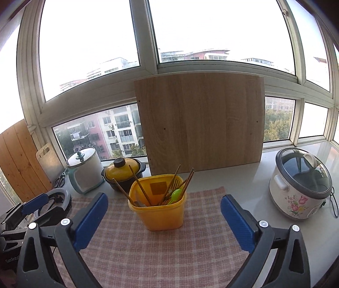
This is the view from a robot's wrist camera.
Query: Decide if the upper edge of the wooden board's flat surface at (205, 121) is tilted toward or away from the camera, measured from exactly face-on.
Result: toward
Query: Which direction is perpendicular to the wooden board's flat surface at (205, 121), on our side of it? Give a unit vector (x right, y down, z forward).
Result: [0.01, 0.34, -0.94]
